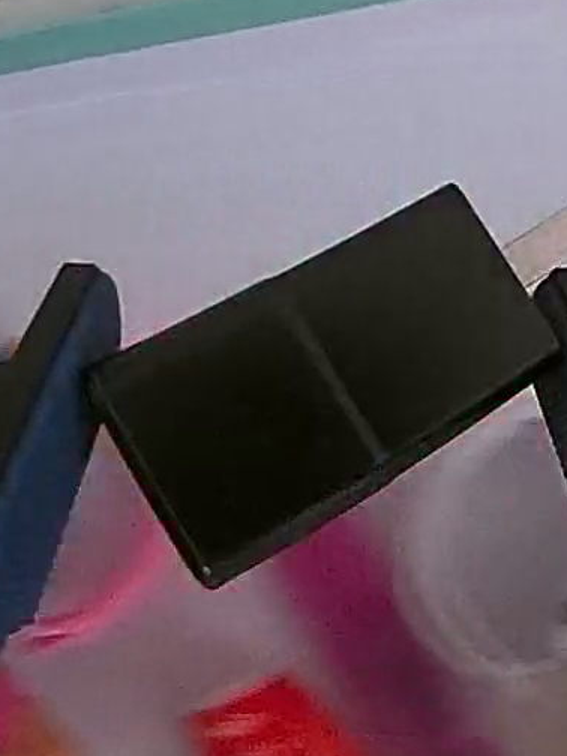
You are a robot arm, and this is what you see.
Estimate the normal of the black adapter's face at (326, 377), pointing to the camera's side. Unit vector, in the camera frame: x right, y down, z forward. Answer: [0.02, -0.29, -0.96]
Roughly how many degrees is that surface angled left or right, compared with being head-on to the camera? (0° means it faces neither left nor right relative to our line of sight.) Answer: right by 4°
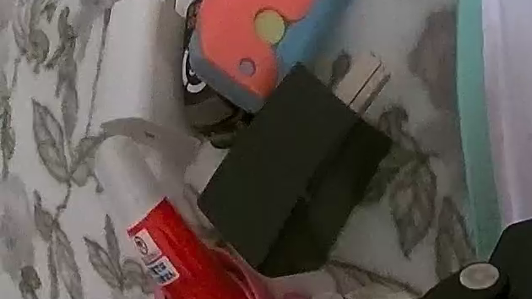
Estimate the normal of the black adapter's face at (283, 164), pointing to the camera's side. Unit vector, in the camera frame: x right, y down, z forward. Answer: [-0.45, -0.20, -0.87]
